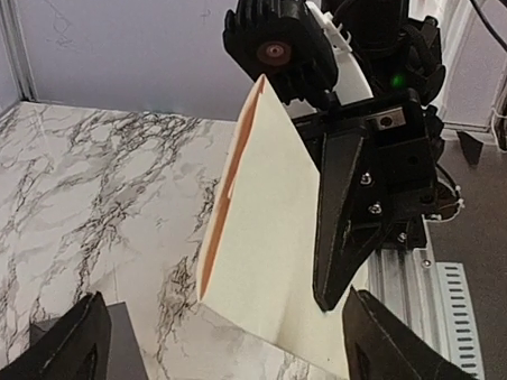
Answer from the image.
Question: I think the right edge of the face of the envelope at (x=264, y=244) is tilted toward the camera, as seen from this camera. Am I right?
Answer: Nope.

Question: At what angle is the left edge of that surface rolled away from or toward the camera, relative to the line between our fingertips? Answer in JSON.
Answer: {"direction": "toward", "degrees": 54}

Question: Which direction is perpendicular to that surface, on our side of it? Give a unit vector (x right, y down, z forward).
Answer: (0.84, -0.09, -0.53)

